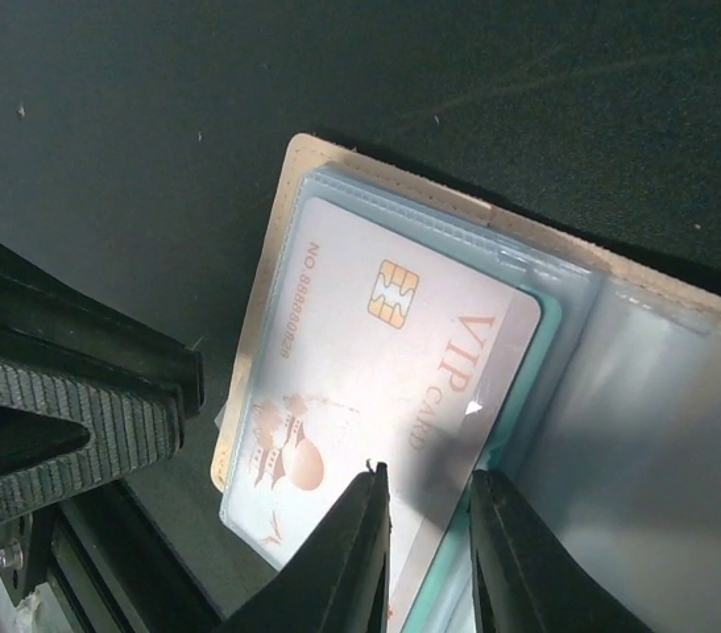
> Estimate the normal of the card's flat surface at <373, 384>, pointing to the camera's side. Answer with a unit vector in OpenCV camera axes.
(-0.64, 0.09, -0.76)
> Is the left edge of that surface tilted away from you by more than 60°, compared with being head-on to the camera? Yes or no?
no
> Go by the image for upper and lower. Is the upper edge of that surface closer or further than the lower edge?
closer
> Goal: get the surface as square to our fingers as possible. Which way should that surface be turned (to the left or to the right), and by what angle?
turn it right by 34°
